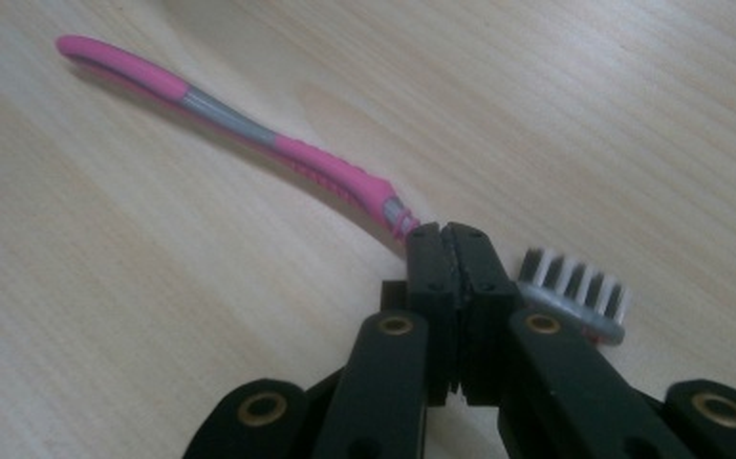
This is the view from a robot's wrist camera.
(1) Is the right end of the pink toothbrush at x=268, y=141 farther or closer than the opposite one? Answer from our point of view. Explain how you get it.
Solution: Ends: right x=419, y=221; left x=62, y=30
Axis, left to right (right, down, forward): (0.86, 0.47, -0.18)
Result: closer
